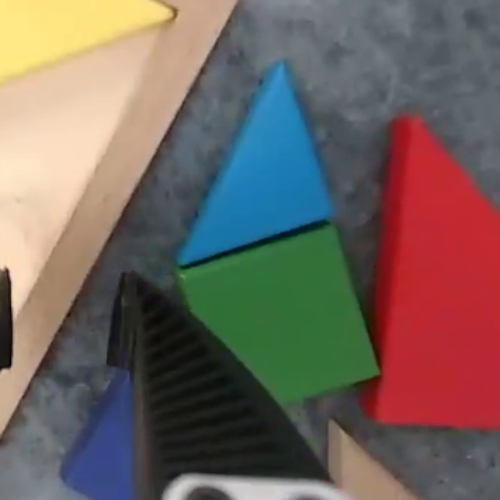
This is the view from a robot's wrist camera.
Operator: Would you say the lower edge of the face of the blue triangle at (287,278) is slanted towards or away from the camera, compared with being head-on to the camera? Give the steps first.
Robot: Normal (right, down, forward): [0.24, 0.24, -0.94]
Result: Away from the camera
